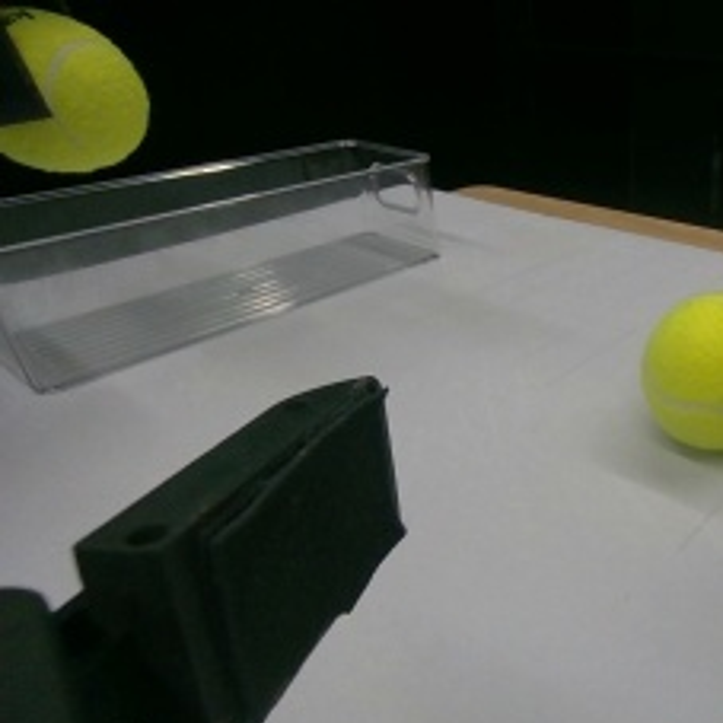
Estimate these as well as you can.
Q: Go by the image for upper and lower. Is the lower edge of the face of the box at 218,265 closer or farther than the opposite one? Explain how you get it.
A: Normal (right, down, forward): [0.57, 0.29, -0.77]
Result: Farther
